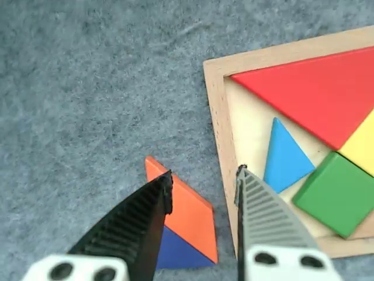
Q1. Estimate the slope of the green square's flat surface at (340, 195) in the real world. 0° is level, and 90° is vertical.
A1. 2°

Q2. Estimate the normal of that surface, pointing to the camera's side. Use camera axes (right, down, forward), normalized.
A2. x=-0.12, y=0.17, z=-0.98

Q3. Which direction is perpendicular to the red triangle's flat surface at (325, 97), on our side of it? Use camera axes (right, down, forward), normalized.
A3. x=-0.08, y=0.17, z=-0.98

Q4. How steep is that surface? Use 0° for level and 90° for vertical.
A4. 1°

